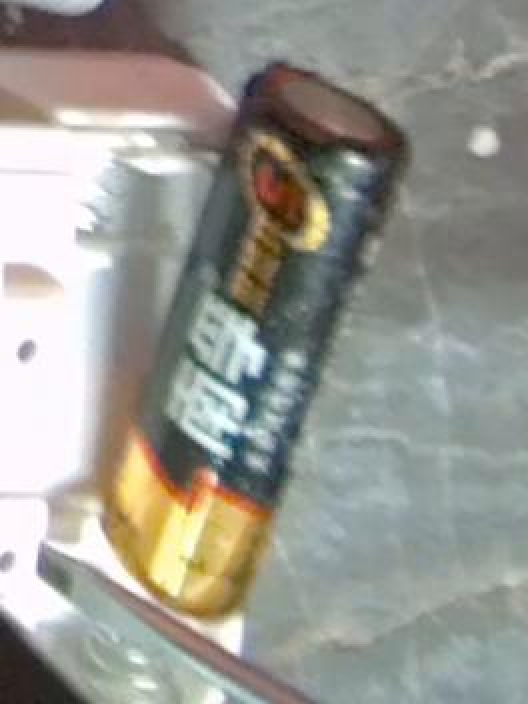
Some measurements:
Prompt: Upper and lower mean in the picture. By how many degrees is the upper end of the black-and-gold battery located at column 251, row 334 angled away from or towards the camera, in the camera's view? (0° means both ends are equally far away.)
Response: Towards the camera by 21°.

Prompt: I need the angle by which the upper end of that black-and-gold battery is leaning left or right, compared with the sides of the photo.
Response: Right by 17°.

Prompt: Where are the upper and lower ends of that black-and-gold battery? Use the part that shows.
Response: column 329, row 81 and column 168, row 601

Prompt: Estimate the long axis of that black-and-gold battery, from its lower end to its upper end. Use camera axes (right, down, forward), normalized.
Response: (0.37, -0.86, -0.36)

